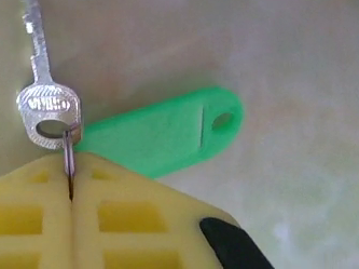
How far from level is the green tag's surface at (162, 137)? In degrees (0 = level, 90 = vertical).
1 degree
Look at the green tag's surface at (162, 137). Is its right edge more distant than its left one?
yes
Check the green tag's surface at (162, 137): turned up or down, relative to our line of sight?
down
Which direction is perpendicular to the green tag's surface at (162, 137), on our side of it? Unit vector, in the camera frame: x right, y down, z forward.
x=0.46, y=0.49, z=-0.74
